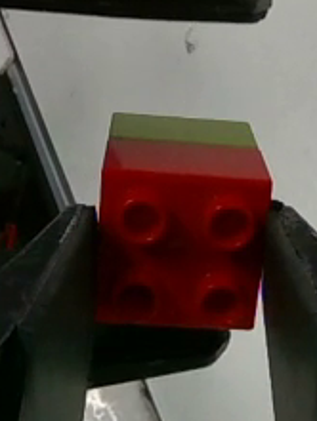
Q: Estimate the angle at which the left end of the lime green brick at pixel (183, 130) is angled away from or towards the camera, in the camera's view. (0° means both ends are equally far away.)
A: Towards by 4 deg.
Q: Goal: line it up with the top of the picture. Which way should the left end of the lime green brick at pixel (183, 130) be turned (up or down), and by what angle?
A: Turn it down by 4 deg.
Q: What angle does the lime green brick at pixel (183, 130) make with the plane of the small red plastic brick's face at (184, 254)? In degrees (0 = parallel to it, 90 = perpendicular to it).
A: 0 deg.
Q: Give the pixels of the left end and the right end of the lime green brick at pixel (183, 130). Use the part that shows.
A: (110, 125) and (255, 135)
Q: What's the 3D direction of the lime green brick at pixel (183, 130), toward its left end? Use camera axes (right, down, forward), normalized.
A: [-1.00, -0.07, -0.04]
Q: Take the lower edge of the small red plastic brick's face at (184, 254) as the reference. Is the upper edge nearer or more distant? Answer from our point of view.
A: Nearer.
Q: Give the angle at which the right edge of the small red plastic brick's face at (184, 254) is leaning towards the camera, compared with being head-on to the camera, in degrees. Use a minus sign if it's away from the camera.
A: -3
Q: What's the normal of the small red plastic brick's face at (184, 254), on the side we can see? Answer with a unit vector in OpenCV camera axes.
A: [0.02, 0.31, -0.95]
